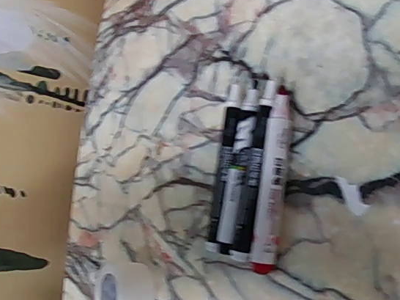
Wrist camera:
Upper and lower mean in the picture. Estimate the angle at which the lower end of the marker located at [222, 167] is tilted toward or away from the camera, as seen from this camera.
5 degrees toward the camera
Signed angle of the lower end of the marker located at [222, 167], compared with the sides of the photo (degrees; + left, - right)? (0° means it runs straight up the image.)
9
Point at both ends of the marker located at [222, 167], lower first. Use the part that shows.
[209, 251] and [236, 84]
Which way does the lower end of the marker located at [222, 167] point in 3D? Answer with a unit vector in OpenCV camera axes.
[-0.17, 0.98, -0.12]
